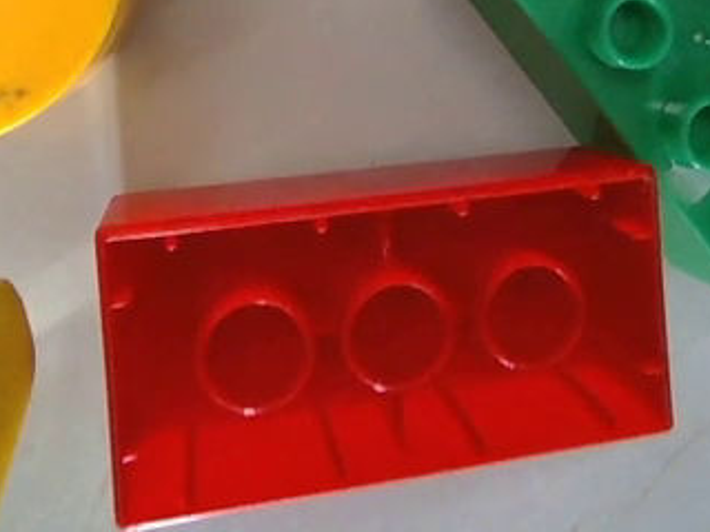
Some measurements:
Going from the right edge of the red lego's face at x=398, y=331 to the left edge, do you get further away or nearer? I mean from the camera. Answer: nearer
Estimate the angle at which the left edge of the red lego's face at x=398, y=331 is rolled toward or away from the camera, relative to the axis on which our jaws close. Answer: 11° toward
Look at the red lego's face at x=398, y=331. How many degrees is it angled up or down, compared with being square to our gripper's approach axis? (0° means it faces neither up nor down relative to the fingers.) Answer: 30° up
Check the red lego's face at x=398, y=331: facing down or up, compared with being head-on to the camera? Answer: down
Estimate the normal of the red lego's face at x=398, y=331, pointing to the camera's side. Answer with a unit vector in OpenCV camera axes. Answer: x=0.16, y=0.21, z=-0.96
